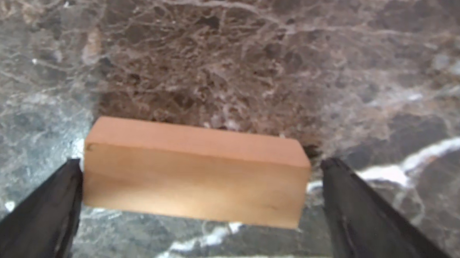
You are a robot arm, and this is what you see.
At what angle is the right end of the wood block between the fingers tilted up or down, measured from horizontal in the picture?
7 degrees down
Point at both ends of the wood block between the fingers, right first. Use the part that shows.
(311, 189) and (79, 160)
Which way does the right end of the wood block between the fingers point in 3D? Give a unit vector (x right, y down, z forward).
[0.98, 0.09, 0.16]
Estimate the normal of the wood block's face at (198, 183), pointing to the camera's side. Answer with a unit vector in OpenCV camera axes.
[0.10, 0.50, -0.86]
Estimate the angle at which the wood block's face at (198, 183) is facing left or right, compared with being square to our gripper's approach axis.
0 degrees
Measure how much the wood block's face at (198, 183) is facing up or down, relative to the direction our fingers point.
16 degrees up
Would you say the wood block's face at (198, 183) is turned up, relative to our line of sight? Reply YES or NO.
NO
